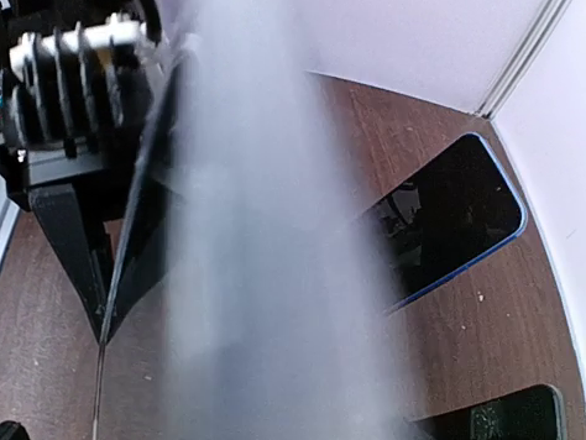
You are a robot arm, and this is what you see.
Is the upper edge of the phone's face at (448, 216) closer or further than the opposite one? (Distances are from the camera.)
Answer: Further
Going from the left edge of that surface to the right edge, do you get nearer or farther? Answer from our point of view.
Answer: Nearer
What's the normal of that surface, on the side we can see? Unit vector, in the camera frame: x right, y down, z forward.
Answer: [-0.71, -0.17, -0.68]
